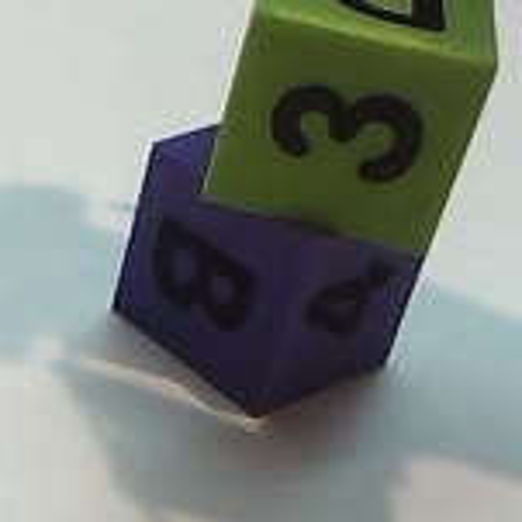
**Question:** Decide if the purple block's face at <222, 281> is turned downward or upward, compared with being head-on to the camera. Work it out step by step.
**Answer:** Normal (right, down, forward): (-0.64, 0.27, -0.72)
Result: Downward

